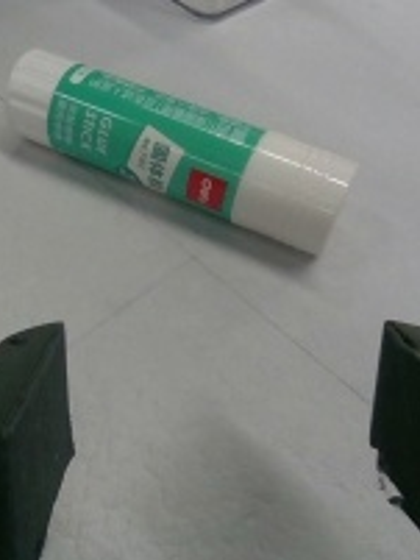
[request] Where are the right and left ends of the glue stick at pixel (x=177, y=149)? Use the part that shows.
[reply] (x=338, y=213) and (x=9, y=84)
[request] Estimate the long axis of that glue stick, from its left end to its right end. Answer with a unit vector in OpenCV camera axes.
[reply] x=0.91, y=0.39, z=-0.16
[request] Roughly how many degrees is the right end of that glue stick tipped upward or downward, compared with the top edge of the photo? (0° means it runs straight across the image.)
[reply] 21 degrees downward
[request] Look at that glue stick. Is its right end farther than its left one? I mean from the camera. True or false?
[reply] false
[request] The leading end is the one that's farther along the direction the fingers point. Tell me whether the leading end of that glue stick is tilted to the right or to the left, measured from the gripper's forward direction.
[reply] to the left
